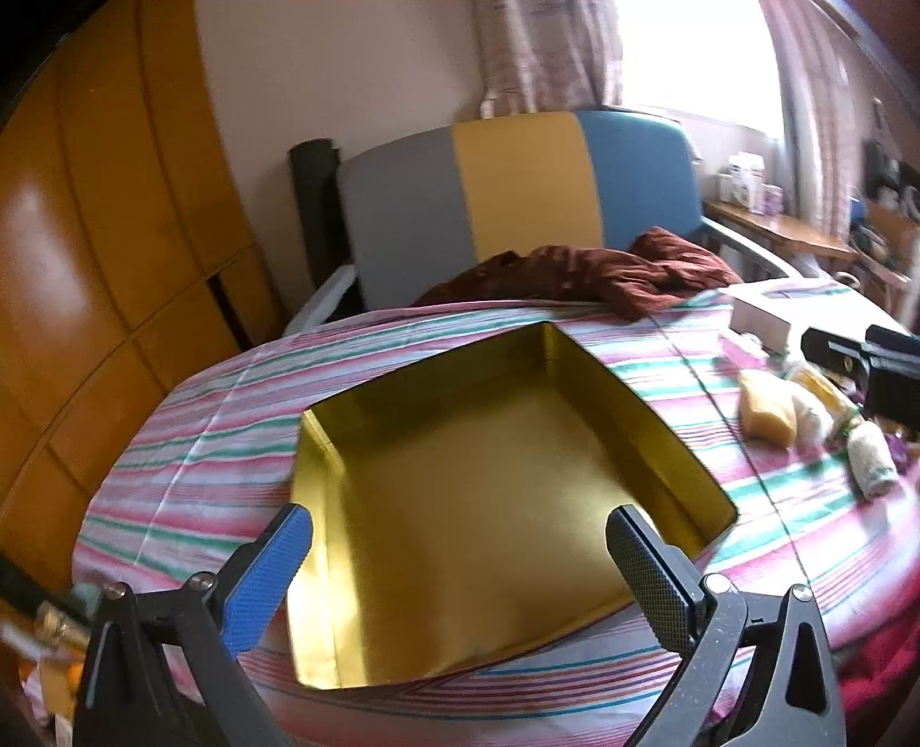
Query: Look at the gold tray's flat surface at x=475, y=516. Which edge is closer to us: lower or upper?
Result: lower
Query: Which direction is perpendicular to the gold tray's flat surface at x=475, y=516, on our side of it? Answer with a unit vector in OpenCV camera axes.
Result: x=-0.21, y=-0.79, z=-0.57
